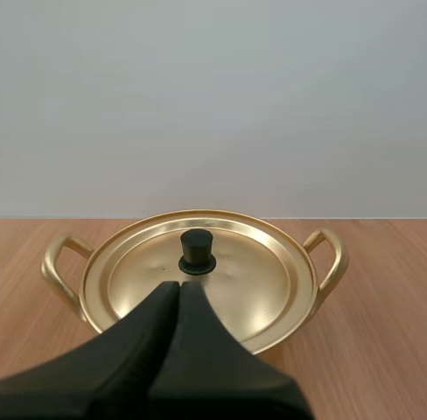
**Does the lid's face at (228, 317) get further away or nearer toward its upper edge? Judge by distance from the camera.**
Further away.

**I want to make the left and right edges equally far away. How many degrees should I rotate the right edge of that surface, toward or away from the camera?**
Turn it toward the camera by 2°.

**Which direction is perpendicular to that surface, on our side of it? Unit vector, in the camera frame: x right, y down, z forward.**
x=0.00, y=-0.90, z=-0.44

